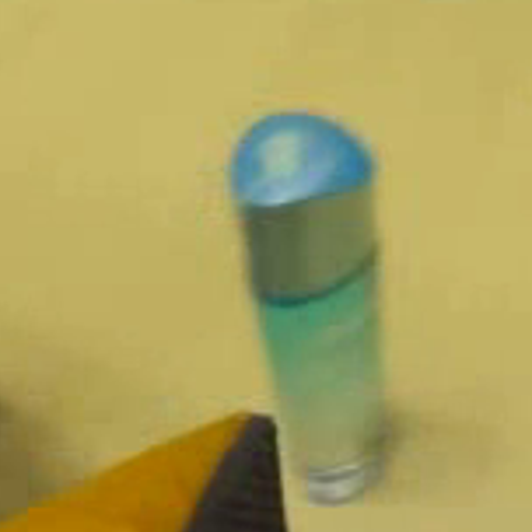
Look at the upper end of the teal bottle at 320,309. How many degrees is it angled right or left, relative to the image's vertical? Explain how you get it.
Ends: upper 295,112; lower 354,504
Result: left by 9 degrees
